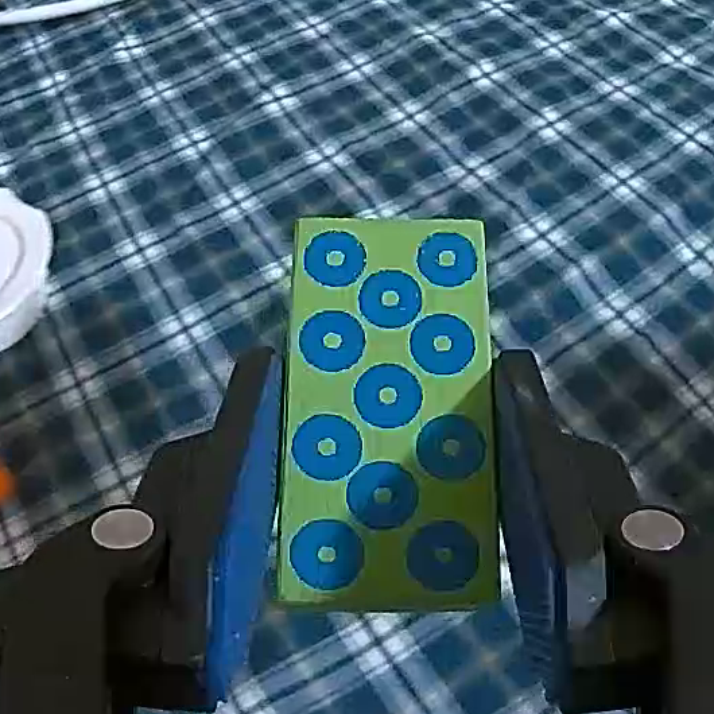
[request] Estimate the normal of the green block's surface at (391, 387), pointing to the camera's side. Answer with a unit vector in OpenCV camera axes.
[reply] (-0.01, -0.33, -0.94)
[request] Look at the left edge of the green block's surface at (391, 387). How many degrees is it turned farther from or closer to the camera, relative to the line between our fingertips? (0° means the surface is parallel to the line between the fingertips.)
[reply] 0 deg
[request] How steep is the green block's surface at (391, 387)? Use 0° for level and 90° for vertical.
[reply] 14 deg
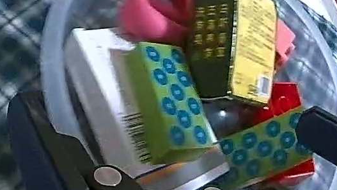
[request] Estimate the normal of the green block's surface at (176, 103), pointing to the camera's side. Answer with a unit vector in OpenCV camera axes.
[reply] (0.57, -0.52, -0.63)
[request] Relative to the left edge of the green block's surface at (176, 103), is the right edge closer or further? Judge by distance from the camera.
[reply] Further
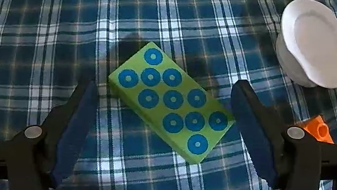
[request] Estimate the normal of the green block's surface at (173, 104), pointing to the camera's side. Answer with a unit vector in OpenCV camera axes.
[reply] (0.14, -0.25, -0.96)
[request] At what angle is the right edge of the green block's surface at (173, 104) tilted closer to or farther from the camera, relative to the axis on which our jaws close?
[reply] Farther by 6 deg
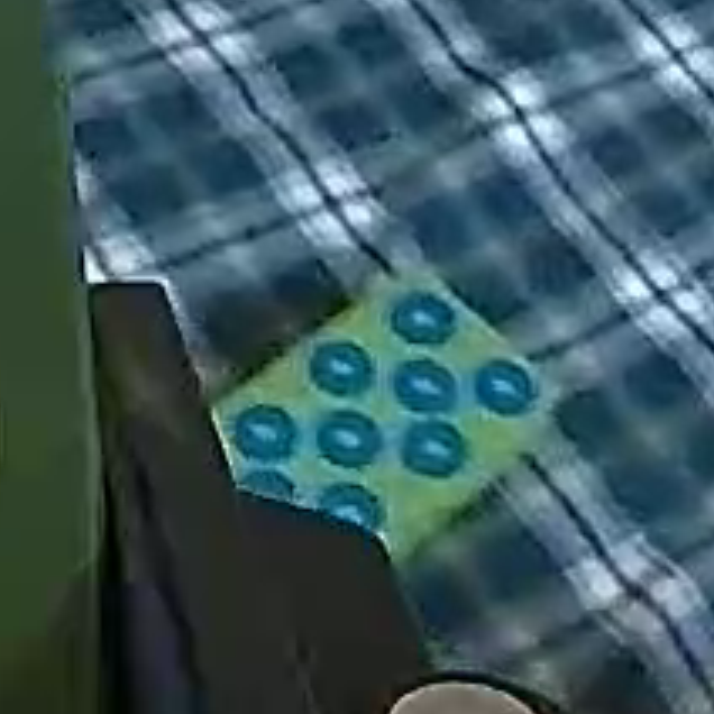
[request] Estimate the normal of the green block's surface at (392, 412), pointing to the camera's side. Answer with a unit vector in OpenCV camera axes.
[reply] (0.26, -0.60, -0.76)
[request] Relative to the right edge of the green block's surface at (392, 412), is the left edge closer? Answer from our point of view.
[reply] Yes
